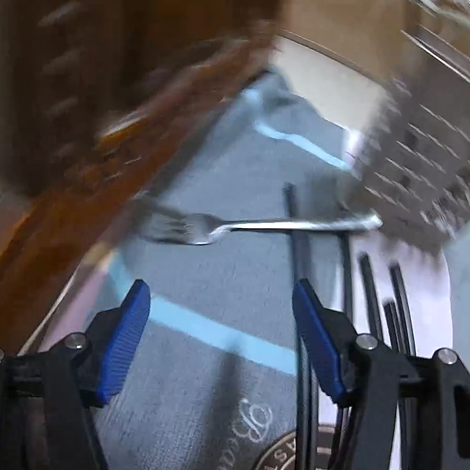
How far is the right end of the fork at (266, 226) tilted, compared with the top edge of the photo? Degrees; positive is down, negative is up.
-2

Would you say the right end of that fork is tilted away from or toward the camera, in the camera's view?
Away.

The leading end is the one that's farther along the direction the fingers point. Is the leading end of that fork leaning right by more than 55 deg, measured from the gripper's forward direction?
Yes.

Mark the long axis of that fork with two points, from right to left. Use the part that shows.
(381, 222) and (150, 229)

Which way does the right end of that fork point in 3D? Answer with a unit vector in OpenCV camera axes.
(0.95, -0.03, 0.32)

